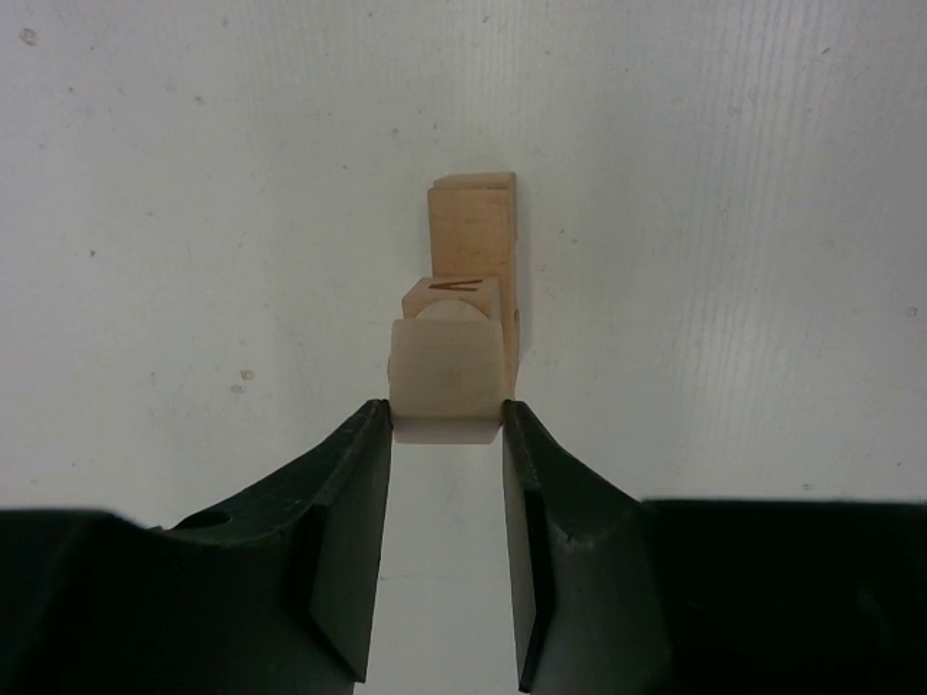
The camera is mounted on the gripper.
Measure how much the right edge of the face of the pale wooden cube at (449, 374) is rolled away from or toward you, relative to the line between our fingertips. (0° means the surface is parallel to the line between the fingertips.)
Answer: away by 2 deg
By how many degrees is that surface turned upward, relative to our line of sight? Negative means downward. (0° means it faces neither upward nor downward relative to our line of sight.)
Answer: 22
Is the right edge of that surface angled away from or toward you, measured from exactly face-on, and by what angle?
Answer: away by 1 deg
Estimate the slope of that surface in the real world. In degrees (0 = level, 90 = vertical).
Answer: 47 deg
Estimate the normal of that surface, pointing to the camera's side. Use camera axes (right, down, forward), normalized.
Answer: x=0.03, y=-0.41, z=-0.91
